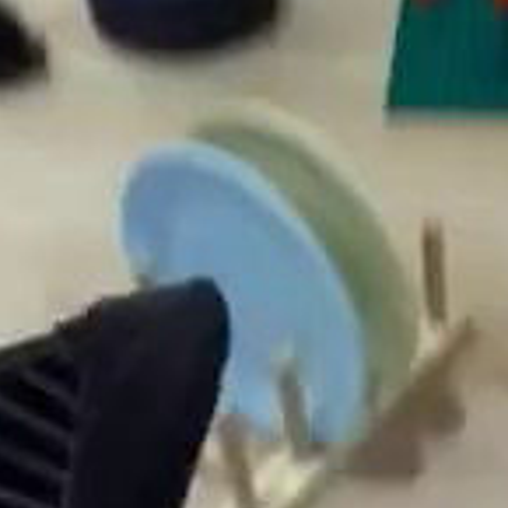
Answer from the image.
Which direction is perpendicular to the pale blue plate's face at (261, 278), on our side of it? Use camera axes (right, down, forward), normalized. (-0.71, 0.47, -0.53)
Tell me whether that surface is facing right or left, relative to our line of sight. Left
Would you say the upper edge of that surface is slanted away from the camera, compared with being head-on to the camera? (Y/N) N
